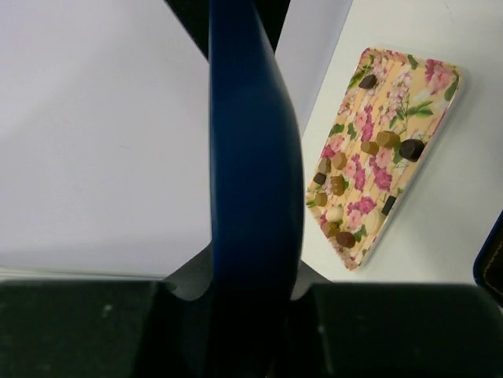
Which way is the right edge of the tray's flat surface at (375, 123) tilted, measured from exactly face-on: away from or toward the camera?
Toward.
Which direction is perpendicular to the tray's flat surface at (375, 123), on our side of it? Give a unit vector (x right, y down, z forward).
(-0.94, -0.14, -0.32)
